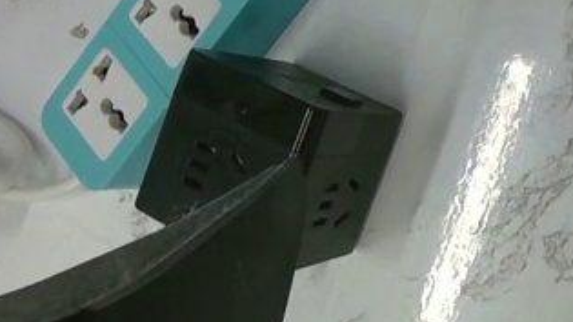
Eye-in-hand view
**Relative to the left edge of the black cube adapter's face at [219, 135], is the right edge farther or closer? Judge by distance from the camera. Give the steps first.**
Normal (right, down, forward): [-0.58, 0.02, -0.81]
Result: Closer.

